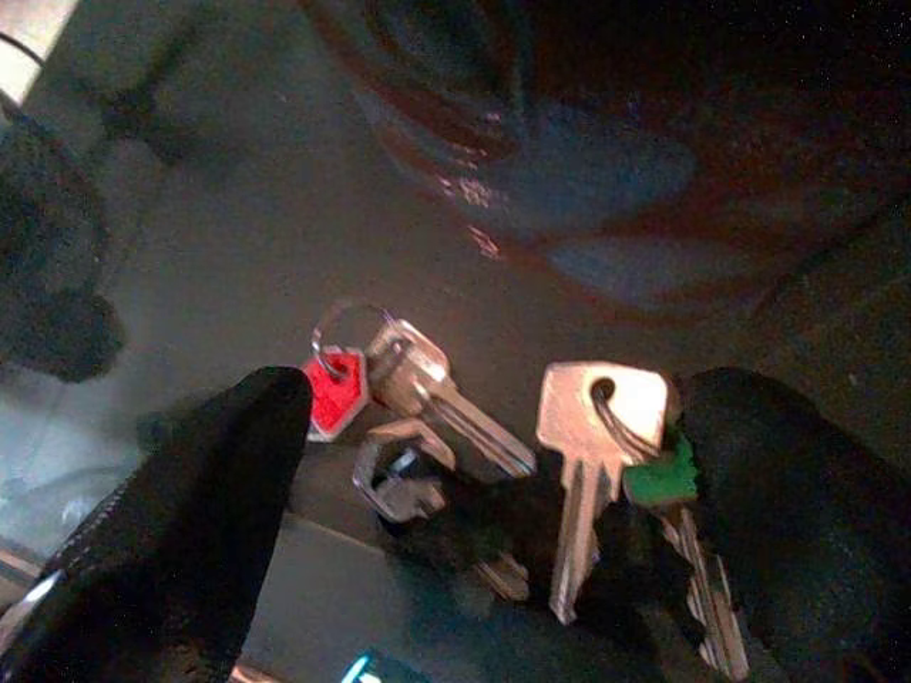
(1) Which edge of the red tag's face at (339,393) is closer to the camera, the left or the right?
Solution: Right
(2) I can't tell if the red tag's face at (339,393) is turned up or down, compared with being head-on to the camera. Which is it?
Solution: Up
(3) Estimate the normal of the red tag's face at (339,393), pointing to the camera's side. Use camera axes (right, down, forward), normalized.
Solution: [-0.39, -0.33, -0.86]
